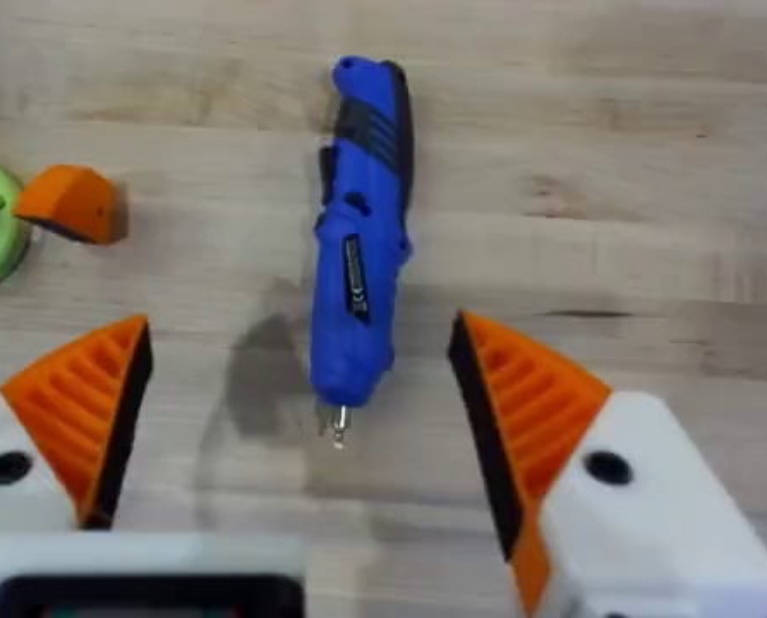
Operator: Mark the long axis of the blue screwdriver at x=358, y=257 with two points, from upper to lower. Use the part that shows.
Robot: x=383, y=59 and x=334, y=446
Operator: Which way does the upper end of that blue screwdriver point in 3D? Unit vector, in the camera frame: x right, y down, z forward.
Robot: x=0.12, y=-0.99, z=0.12
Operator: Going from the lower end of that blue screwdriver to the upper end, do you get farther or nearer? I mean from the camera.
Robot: farther
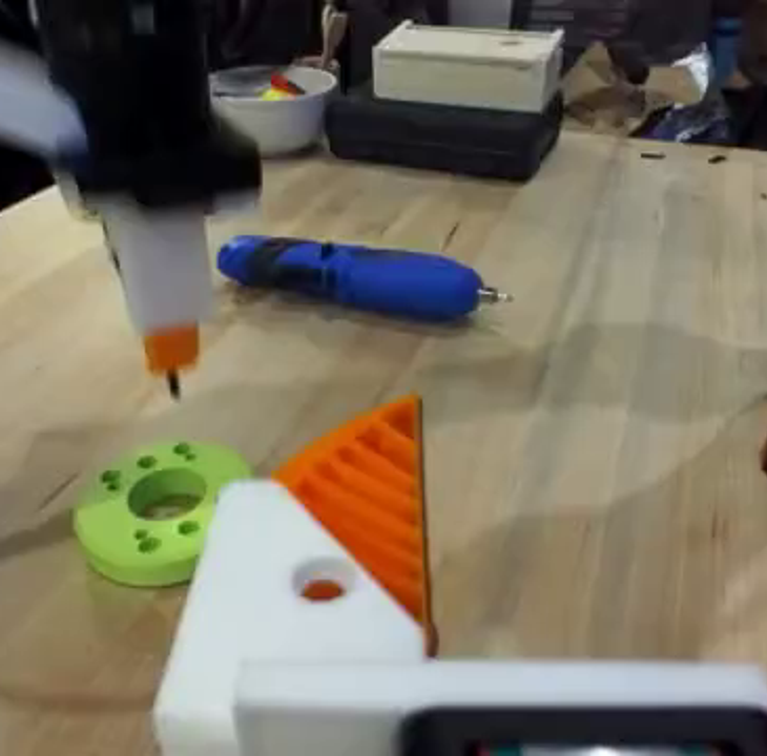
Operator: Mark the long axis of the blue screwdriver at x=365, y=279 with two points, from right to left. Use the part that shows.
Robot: x=508, y=303 and x=218, y=254
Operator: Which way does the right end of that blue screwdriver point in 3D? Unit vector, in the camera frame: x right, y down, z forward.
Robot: x=0.91, y=0.19, z=-0.36
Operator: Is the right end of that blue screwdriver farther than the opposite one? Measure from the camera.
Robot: no
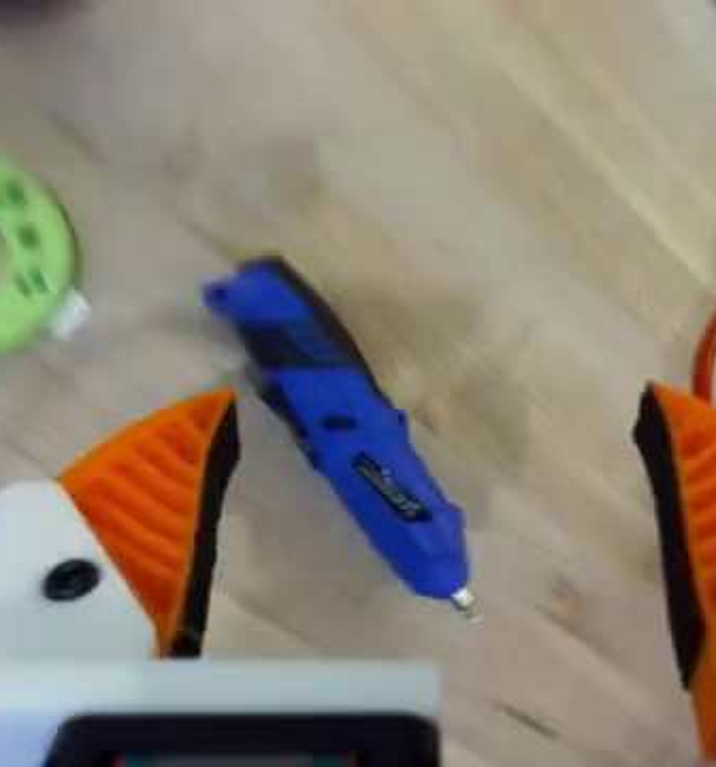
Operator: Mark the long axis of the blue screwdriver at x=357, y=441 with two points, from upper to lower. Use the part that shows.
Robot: x=245, y=263 and x=472, y=621
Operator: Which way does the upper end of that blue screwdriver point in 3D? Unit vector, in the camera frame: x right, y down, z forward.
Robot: x=-0.52, y=-0.84, z=-0.17
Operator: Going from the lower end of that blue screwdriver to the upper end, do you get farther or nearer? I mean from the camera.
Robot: nearer
